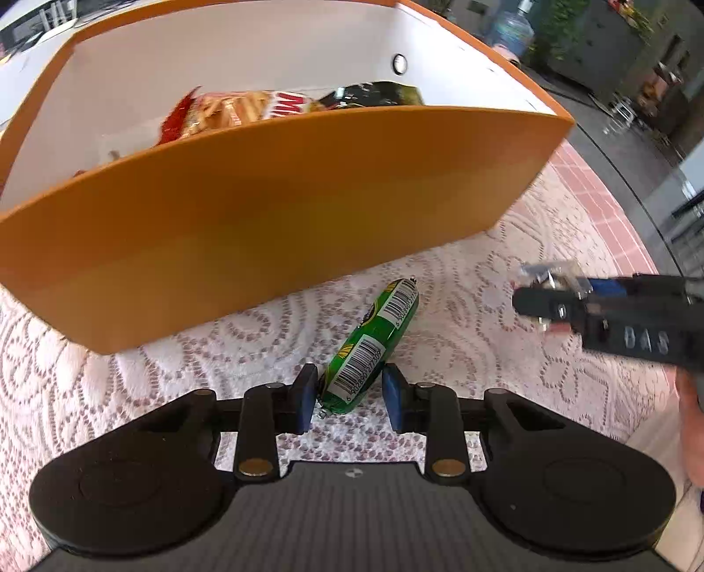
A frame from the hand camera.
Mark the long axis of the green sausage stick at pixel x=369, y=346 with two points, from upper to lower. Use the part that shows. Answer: x=414, y=279 and x=323, y=413
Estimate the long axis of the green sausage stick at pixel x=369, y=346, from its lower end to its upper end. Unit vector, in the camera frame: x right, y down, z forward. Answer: (0.50, -0.59, 0.63)
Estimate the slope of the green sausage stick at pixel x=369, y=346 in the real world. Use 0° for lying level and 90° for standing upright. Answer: 10 degrees
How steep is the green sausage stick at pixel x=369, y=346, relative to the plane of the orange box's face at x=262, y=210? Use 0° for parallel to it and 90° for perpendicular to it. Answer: 30 degrees
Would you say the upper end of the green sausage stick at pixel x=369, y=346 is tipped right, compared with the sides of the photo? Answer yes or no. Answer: Yes
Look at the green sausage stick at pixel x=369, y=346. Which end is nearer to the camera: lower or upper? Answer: Lower
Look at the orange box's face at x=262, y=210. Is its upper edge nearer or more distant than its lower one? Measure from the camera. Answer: Nearer
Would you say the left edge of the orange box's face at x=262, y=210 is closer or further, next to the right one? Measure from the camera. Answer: Closer
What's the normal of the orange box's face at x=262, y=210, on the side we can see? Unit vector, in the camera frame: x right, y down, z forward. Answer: (0.43, 0.83, -0.35)
